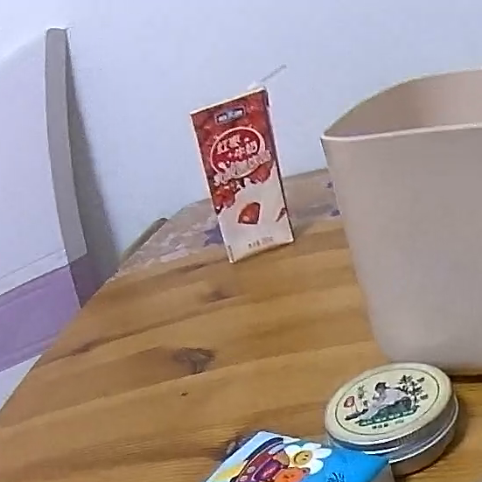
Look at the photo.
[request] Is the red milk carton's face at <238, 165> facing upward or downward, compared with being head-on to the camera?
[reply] downward
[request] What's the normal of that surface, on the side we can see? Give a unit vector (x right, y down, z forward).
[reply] (-0.01, 0.31, -0.95)
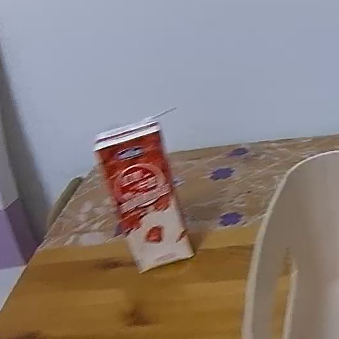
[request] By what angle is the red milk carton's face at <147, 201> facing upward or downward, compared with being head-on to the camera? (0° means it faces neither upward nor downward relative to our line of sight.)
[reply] downward by 29°
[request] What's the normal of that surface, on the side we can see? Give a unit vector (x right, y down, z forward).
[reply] (0.06, 0.42, -0.90)
